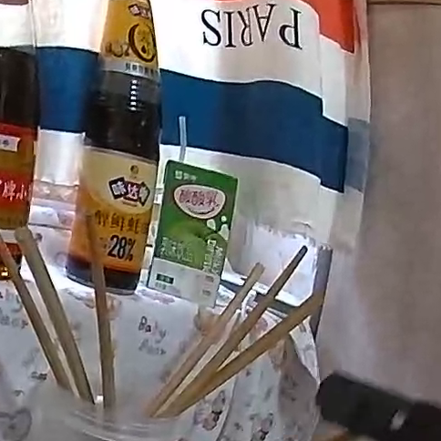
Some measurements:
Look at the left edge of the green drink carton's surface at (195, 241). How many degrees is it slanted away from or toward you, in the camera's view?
3 degrees toward.
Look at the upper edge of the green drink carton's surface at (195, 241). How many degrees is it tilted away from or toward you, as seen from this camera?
2 degrees toward.
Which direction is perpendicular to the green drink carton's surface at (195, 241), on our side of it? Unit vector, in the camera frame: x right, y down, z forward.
(0.11, 0.01, -0.99)
